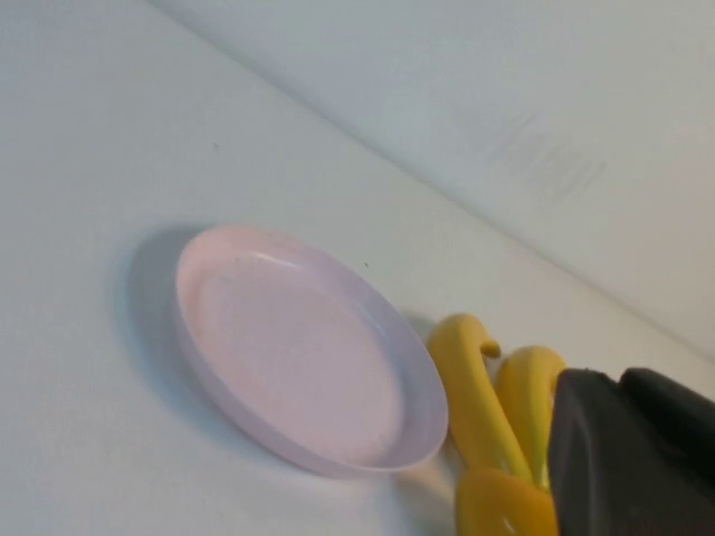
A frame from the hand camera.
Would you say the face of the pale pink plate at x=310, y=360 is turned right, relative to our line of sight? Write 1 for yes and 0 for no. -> 1
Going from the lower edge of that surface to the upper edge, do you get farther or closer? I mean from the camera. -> Farther.
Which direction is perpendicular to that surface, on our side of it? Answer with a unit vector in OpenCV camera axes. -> (0.56, -0.70, -0.44)
